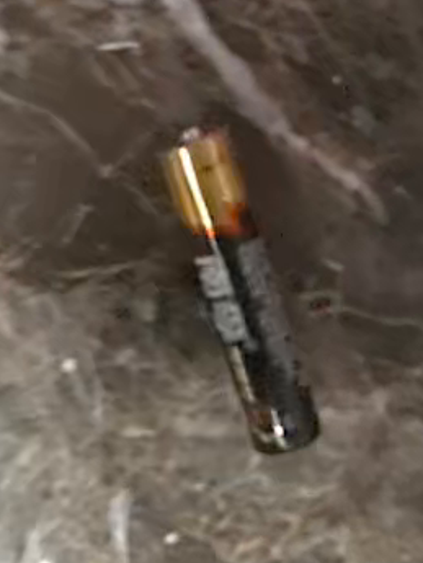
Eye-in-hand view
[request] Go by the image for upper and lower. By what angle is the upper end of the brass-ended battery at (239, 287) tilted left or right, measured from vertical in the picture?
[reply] 17° left
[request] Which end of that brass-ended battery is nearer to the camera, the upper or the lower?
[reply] the upper end
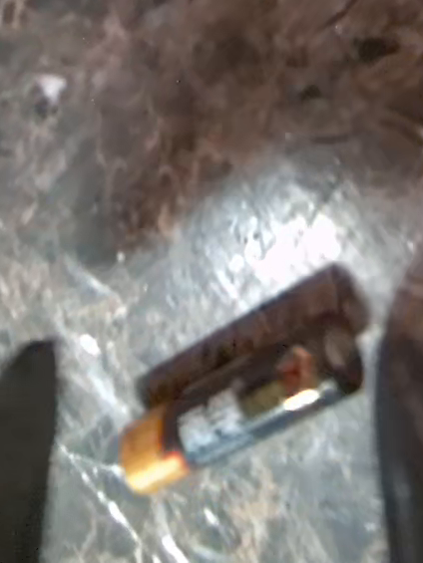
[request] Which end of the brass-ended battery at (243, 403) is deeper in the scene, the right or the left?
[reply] the left end
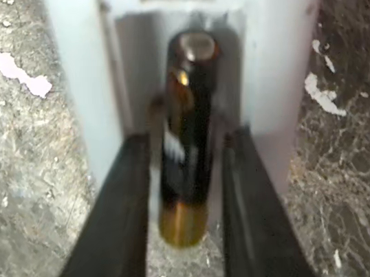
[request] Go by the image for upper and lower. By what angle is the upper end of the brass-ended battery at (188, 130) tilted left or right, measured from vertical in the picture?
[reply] 3° right
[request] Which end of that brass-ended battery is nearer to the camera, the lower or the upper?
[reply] the upper end
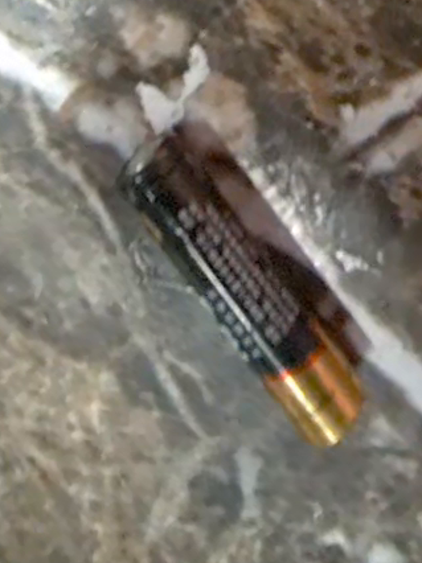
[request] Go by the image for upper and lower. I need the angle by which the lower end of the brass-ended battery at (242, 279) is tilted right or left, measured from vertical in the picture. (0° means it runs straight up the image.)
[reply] 37° right
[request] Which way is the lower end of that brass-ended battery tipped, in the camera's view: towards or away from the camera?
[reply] away from the camera
